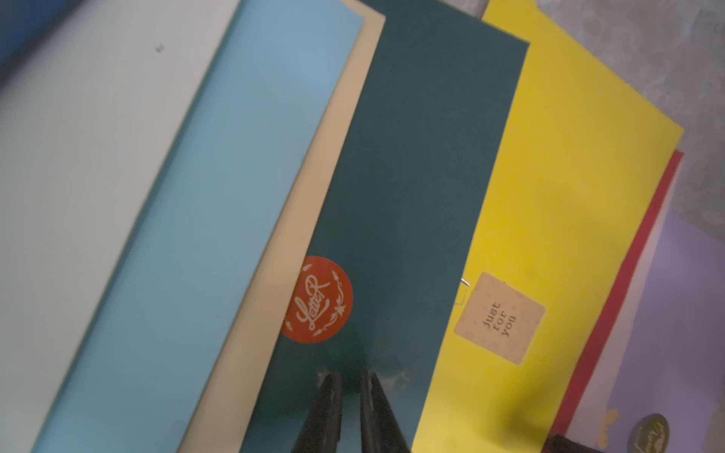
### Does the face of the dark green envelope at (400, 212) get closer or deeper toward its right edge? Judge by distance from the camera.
deeper

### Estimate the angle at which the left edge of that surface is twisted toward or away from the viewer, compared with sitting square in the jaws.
toward the viewer by 12 degrees

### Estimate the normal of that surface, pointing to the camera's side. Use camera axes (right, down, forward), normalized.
[0.24, 0.02, -0.97]

